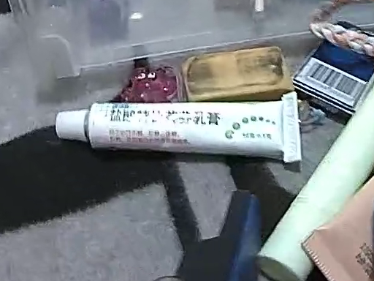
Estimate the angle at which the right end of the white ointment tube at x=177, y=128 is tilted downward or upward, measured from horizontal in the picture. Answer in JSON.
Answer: {"direction": "down", "degrees": 1}
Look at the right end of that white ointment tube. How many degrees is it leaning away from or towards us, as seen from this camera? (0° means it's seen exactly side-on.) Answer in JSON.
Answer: {"direction": "towards", "degrees": 3}
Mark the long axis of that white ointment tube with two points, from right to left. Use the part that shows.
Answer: x=300, y=129 and x=55, y=125
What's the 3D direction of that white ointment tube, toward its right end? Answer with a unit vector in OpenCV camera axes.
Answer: (1.00, 0.00, -0.03)
